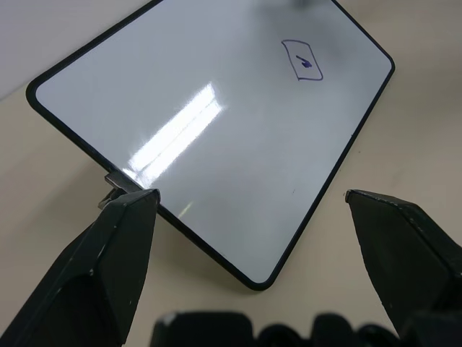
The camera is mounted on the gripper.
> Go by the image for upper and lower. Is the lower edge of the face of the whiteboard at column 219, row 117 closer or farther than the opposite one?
closer
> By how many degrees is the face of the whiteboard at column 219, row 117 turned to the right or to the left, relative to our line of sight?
22° to the right
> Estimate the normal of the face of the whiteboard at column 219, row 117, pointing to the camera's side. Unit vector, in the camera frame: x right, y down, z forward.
x=0.37, y=-0.24, z=-0.90
